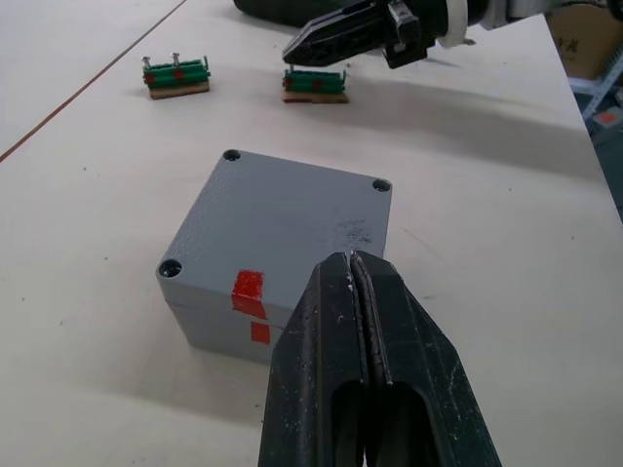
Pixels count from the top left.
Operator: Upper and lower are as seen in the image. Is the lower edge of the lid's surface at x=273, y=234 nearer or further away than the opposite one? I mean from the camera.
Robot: Nearer.
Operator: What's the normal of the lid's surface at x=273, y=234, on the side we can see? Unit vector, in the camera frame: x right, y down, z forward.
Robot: [0.08, -0.65, -0.76]
